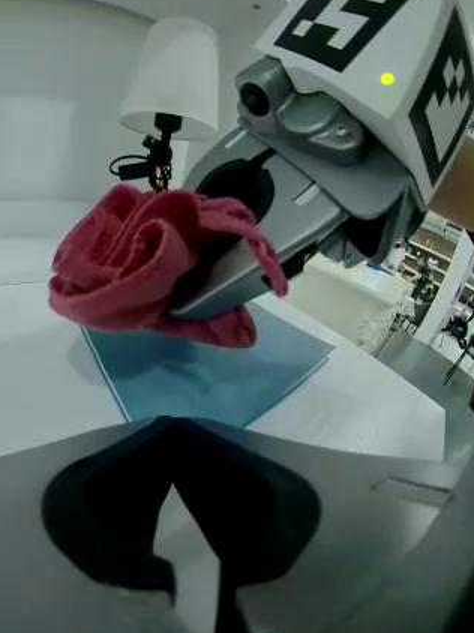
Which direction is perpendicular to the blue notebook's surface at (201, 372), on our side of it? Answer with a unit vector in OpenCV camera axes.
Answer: (0.30, -0.84, -0.44)
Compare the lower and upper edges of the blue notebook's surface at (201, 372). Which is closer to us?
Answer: Lower
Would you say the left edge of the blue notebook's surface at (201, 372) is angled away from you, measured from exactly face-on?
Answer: No
